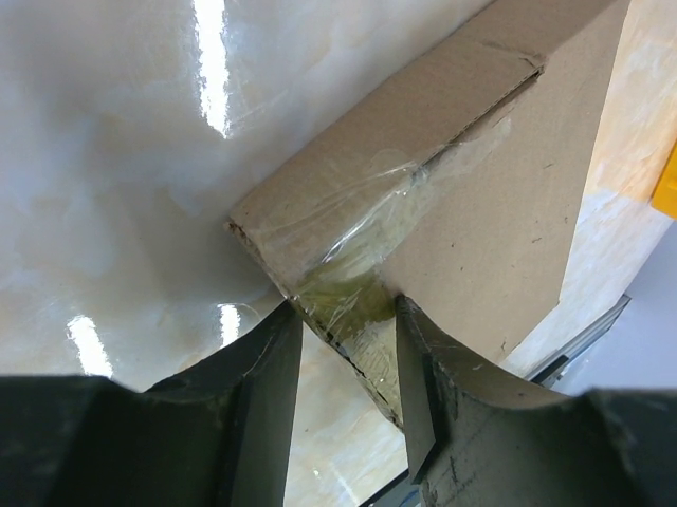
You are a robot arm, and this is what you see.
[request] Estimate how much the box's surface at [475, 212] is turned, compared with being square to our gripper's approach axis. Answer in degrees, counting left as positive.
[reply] -38
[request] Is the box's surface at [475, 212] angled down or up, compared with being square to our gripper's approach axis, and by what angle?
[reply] 9° up
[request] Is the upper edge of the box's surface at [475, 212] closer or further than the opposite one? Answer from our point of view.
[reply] Closer
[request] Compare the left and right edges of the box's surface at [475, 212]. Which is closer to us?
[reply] The left edge
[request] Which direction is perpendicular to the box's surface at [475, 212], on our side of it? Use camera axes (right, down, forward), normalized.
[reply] (0.60, 0.51, -0.62)
